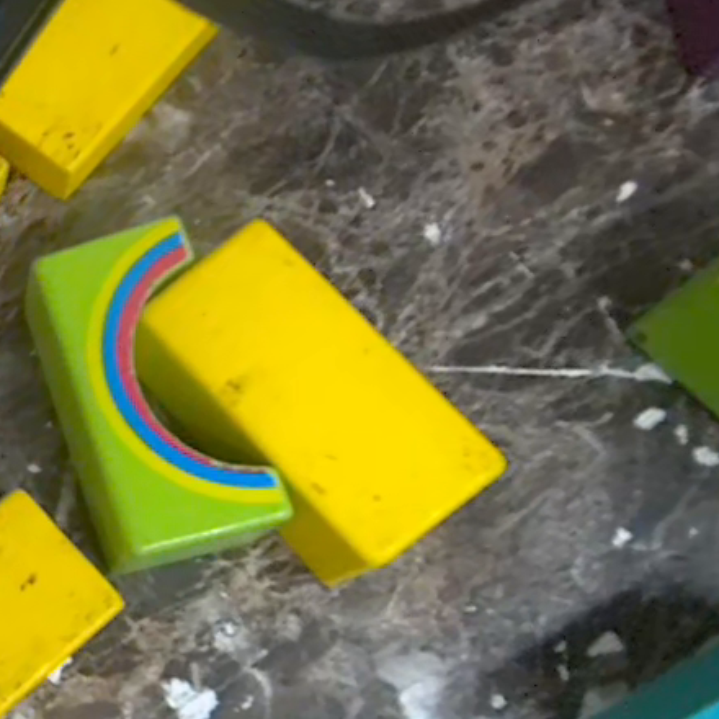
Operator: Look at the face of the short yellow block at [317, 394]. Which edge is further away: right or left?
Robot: right
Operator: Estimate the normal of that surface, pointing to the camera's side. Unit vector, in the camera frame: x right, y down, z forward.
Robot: x=0.28, y=-0.28, z=-0.92
